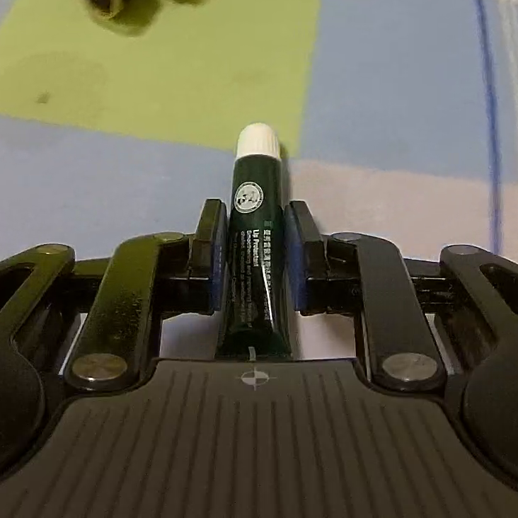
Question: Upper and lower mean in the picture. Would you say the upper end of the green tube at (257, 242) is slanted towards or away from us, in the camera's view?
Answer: away

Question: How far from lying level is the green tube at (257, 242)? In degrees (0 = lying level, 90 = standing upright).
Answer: 22°

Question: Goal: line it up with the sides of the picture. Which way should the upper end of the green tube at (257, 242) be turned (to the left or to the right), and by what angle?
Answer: turn it 1° left

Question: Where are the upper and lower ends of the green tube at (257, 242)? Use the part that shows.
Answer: (259, 123) and (255, 359)

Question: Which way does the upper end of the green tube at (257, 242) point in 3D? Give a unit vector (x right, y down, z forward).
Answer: x=0.01, y=-0.80, z=0.60

